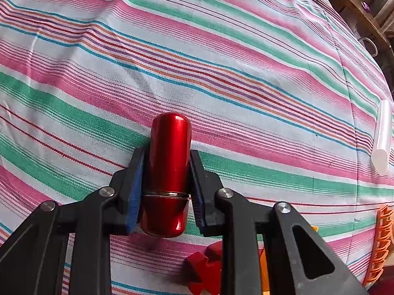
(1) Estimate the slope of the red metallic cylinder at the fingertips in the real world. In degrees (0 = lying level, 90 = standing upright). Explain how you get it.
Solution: Ends: lower (159, 236); upper (174, 112)
Axis, upper to lower (right, down, forward): (-0.07, 0.98, -0.20)
Up: (0.31, -0.21, -0.93)
Result: 2°
